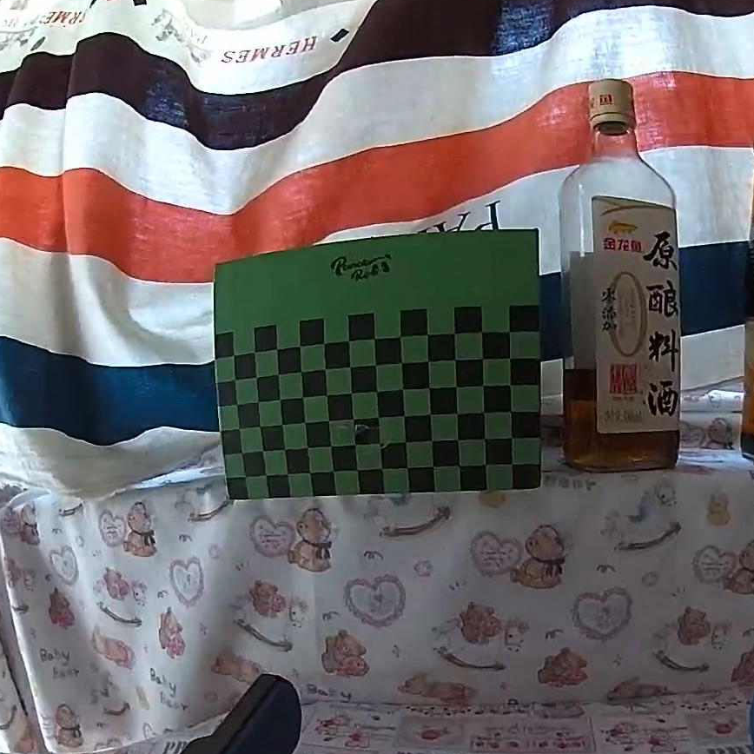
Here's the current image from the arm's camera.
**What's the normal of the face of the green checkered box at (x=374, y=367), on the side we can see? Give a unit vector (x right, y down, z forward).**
(-0.22, 0.04, -0.97)

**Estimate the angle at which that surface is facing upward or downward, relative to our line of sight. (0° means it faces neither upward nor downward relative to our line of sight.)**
1 degree down

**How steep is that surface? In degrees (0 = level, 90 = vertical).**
86 degrees

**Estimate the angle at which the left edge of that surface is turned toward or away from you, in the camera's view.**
13 degrees away

